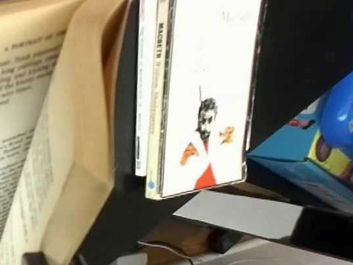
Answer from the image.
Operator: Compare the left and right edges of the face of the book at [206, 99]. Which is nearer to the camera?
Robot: The left edge.
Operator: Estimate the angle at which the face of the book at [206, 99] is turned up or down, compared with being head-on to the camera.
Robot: 7° down.
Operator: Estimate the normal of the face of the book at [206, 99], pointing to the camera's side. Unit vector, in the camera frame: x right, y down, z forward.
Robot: x=0.75, y=0.12, z=-0.65
